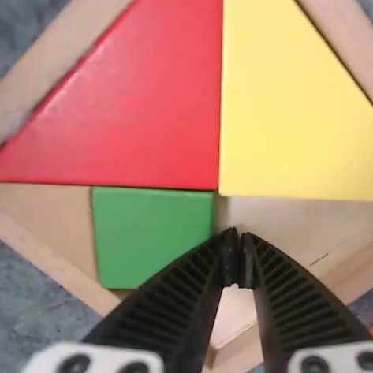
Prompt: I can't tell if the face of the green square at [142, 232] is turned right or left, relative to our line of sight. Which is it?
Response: left

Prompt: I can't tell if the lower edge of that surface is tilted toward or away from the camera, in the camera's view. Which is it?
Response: away

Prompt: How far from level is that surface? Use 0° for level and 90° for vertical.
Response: 1 deg

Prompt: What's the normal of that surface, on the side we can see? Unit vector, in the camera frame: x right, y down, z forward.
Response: [-0.15, 0.36, -0.92]

